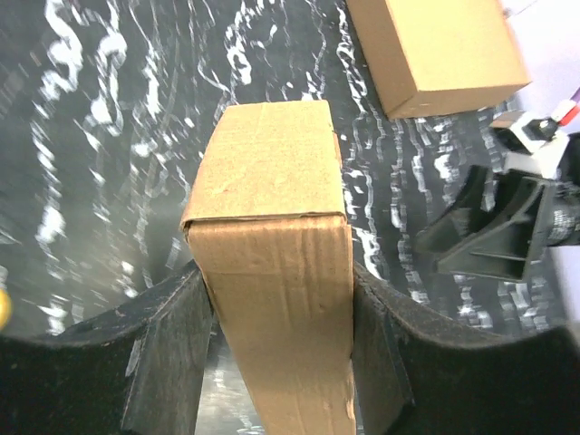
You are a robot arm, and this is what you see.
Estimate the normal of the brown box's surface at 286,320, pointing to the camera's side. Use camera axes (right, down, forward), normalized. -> (-0.06, 0.61, -0.79)
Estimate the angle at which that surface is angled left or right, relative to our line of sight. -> 6° left.
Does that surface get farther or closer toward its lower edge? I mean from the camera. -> Farther.
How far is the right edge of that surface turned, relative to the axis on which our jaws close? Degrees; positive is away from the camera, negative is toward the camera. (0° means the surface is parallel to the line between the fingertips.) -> -4
